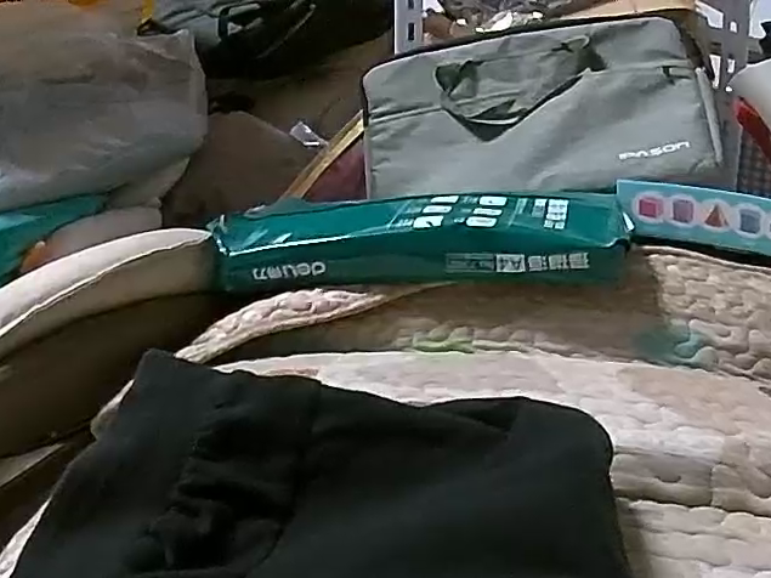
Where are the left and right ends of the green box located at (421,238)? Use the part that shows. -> (213,260) and (630,246)
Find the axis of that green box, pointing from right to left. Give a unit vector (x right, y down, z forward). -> (-0.97, 0.04, 0.24)
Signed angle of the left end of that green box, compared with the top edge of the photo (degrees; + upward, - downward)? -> -2
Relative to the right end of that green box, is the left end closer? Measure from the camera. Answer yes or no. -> No.
